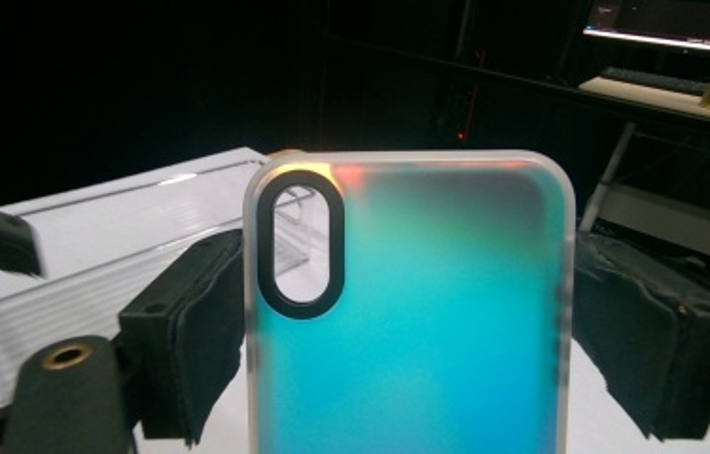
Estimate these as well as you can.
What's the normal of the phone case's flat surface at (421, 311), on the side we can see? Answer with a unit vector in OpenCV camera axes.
(-0.03, 0.07, -1.00)
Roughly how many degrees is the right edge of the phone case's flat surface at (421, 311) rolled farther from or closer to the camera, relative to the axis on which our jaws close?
0°
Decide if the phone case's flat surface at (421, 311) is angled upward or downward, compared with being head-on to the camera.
Down
